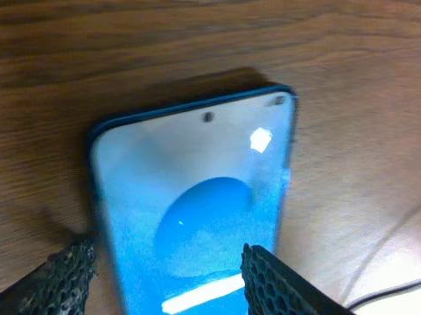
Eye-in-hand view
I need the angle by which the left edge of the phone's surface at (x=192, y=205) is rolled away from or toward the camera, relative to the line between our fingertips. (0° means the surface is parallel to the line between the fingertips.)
toward by 25 degrees
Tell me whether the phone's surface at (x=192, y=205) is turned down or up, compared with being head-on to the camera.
down
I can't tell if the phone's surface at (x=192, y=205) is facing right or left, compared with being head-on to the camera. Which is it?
right
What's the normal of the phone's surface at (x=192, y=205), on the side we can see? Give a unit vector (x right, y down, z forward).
x=0.53, y=0.36, z=-0.77
